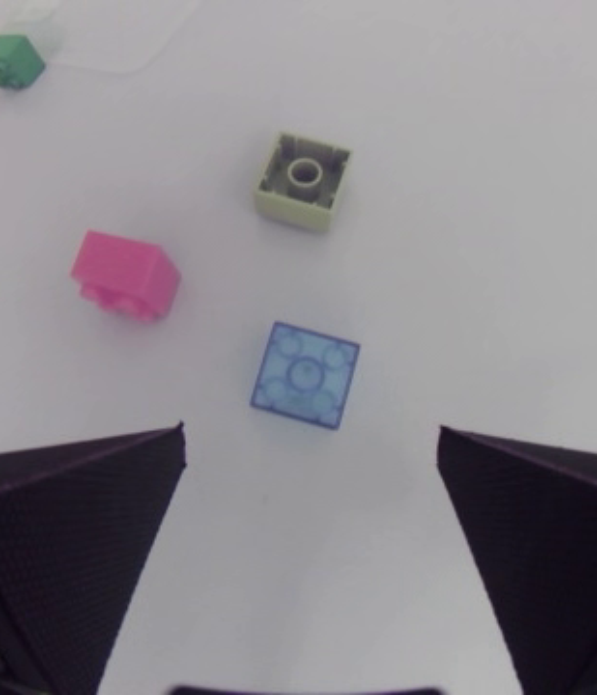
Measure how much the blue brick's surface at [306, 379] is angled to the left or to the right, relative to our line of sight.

1° left

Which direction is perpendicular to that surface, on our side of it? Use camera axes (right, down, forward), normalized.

(-0.03, -0.15, -0.99)

